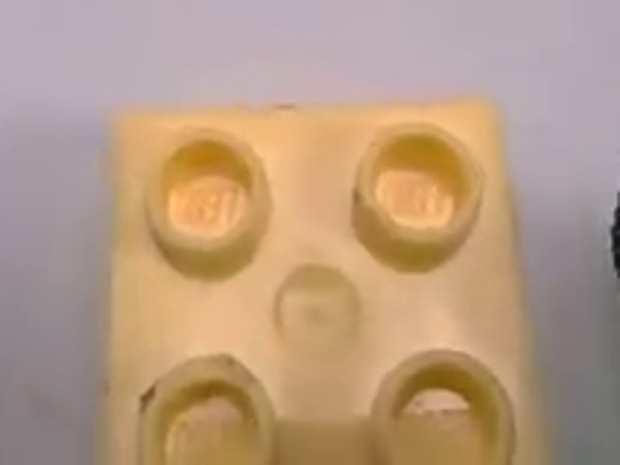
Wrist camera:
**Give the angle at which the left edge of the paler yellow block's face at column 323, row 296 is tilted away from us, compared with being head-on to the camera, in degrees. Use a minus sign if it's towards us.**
-3

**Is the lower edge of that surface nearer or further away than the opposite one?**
nearer

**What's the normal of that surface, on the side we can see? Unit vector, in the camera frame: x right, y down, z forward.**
x=0.04, y=-0.26, z=-0.96

